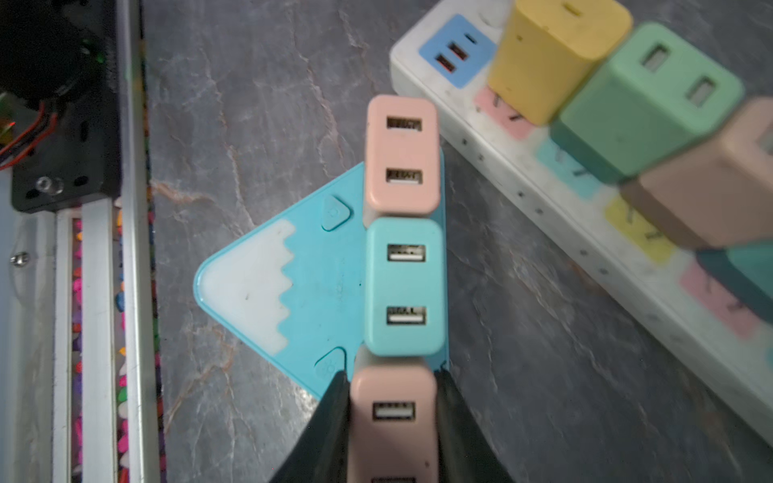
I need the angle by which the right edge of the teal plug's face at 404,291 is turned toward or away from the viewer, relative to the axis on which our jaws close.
5° away
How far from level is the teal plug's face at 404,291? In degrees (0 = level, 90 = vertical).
10°
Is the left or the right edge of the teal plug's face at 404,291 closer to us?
left
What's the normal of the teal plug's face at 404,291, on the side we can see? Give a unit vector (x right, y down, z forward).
x=0.08, y=-0.19, z=-0.98
